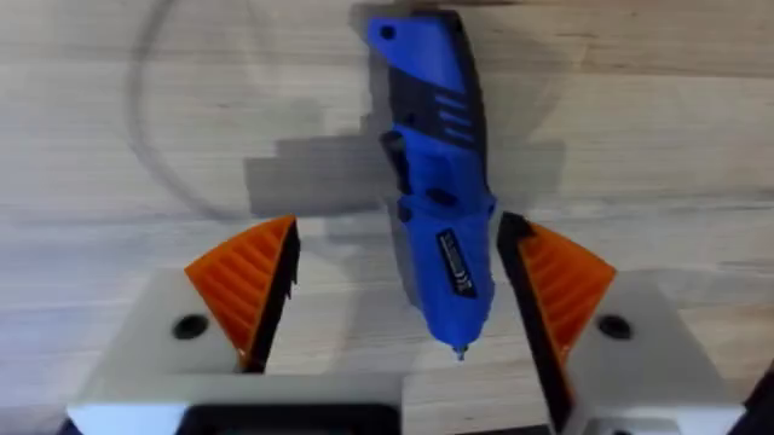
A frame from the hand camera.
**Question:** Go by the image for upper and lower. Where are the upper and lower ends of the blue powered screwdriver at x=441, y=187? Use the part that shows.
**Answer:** x=419, y=10 and x=462, y=359

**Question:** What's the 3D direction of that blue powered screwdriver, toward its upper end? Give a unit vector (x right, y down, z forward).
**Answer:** x=-0.17, y=-0.88, z=-0.44

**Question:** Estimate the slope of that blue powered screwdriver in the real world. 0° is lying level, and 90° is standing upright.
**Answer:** 4 degrees

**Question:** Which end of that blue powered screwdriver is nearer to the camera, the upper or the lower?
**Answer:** upper

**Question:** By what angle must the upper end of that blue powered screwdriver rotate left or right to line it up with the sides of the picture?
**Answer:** turn it 7 degrees right

